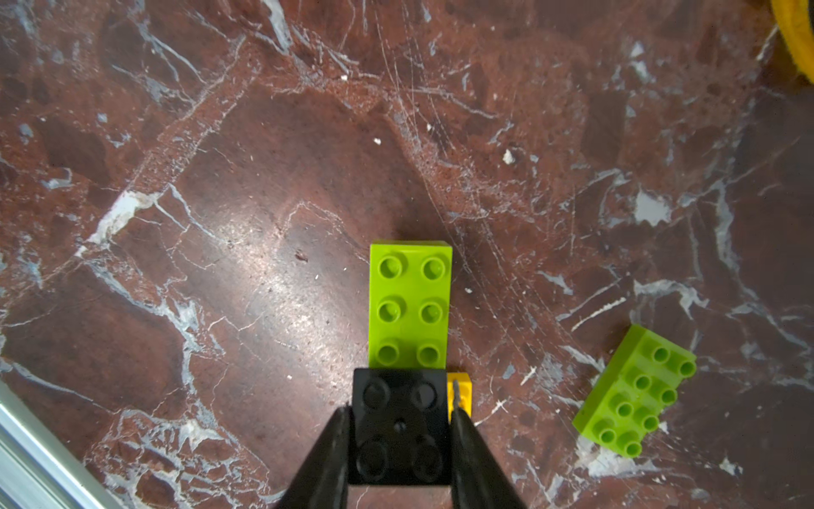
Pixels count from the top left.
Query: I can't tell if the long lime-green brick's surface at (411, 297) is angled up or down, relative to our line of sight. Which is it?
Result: down
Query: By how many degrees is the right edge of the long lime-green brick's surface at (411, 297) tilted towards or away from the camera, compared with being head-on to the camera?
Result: 3° away
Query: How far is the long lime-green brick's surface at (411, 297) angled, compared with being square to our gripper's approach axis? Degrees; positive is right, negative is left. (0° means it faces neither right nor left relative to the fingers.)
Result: 1
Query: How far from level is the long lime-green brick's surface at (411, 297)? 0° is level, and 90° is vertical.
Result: 2°
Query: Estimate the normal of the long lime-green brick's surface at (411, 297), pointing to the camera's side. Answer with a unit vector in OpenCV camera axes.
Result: x=0.03, y=0.13, z=-0.99
